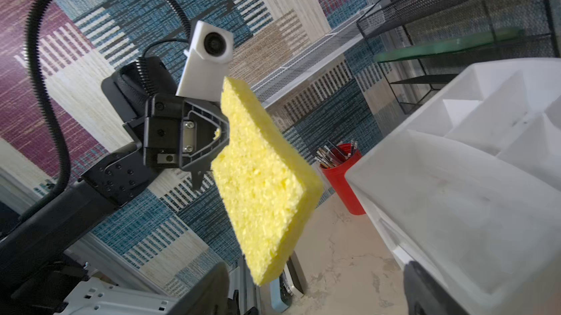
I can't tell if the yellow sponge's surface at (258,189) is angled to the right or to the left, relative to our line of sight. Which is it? to the left
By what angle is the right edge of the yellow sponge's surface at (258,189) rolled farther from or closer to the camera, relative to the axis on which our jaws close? closer to the camera by 47 deg
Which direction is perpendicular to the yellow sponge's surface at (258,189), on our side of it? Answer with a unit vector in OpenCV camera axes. [-0.83, -0.01, -0.56]
